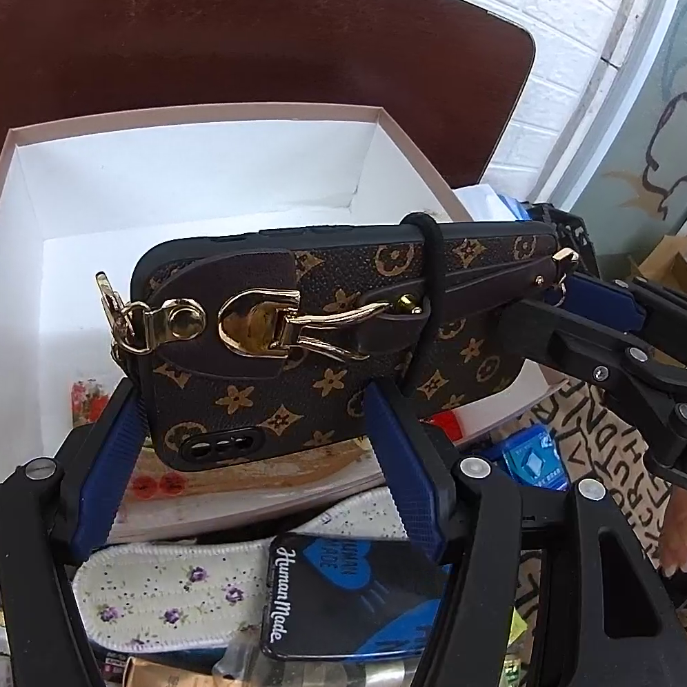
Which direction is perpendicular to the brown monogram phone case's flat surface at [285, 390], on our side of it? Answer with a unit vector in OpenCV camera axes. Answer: [0.46, 0.49, -0.74]
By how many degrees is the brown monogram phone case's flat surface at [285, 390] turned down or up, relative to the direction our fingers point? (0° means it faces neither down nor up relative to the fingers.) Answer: 7 deg down
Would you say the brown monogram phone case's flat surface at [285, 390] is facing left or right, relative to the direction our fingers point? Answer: right
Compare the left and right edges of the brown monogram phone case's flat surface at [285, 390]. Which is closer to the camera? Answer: the left edge
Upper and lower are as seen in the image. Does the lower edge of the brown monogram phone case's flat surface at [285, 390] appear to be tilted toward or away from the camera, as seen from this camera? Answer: away from the camera
